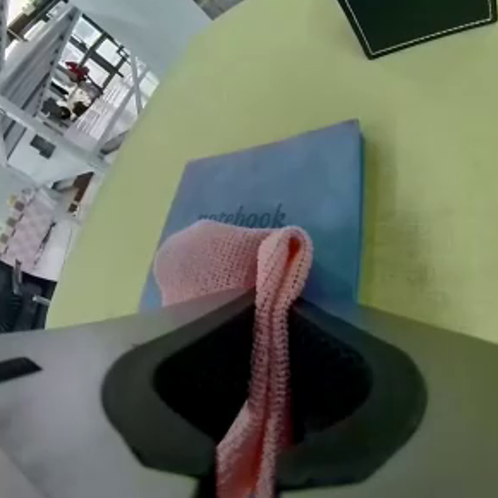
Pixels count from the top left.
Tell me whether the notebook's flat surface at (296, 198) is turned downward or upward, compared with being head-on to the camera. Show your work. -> Normal (right, down, forward): x=-0.66, y=-0.23, z=-0.72
Result: Up
